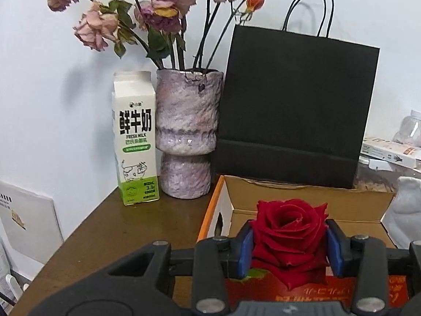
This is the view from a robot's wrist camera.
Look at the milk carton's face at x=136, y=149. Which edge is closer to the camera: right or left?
Left
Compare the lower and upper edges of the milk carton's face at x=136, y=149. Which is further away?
Lower
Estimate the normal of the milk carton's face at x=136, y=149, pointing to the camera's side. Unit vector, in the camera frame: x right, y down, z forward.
x=0.43, y=0.32, z=-0.85
